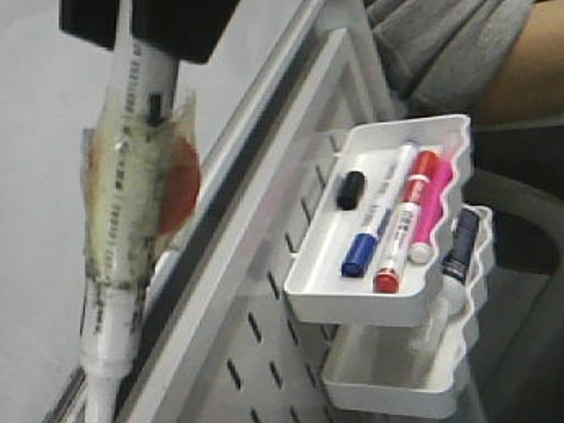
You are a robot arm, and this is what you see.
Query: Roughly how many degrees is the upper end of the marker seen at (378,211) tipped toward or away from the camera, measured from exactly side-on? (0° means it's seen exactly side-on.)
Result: Away by 47°.
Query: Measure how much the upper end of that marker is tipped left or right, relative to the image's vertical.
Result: Right by 24°.
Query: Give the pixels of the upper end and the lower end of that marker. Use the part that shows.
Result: (409,141) and (348,277)
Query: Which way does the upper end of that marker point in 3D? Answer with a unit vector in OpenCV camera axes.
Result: x=0.32, y=-0.63, z=0.70
